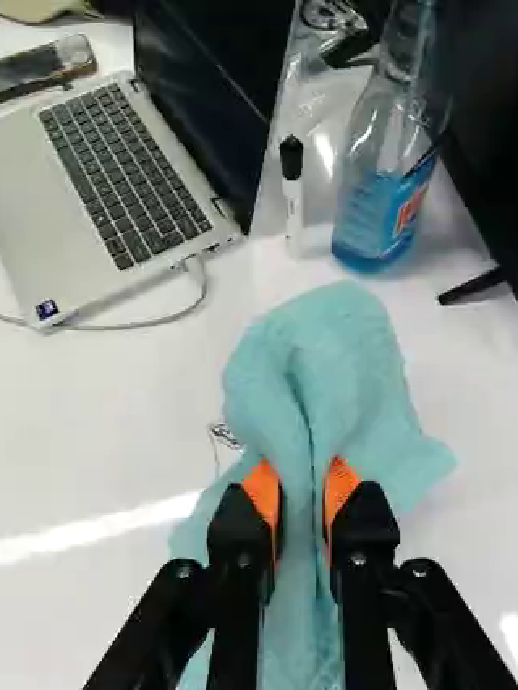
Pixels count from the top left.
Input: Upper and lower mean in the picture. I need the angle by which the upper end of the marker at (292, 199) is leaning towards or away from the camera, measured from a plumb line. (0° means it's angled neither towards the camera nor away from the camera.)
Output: 2 degrees away
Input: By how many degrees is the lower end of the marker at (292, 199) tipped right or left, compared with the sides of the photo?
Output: 2 degrees right
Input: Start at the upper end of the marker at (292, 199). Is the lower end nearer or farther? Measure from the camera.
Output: Farther
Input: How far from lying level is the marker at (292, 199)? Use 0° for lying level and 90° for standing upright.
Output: 88 degrees
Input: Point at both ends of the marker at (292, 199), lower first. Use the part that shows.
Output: (294, 256) and (291, 135)
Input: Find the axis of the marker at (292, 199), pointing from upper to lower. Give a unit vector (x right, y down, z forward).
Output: [0.10, 0.52, 0.85]
